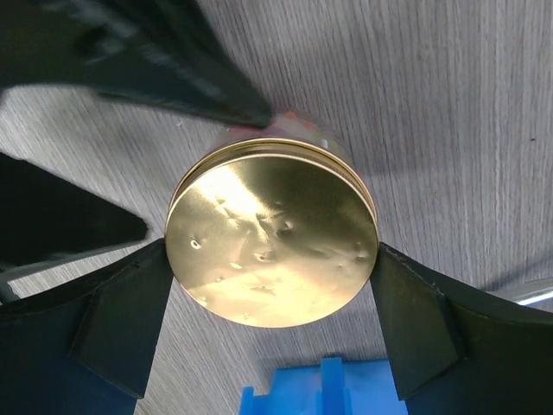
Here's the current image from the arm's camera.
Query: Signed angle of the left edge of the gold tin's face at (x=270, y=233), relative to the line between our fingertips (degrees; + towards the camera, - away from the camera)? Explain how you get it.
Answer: Normal (right, down, forward): (-0.05, 0.47, -0.88)
Line between the fingertips: (1.00, 0.01, 0.00)
Result: -3
